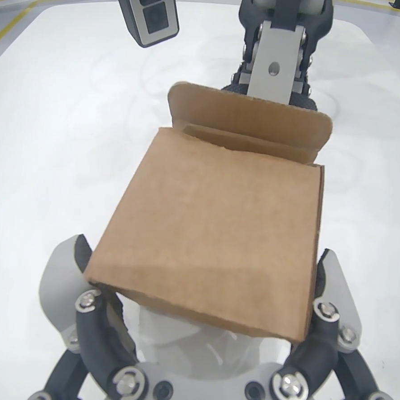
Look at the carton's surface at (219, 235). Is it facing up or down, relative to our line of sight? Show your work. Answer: Normal (right, down, forward): x=-0.01, y=-0.57, z=-0.82
Result: up
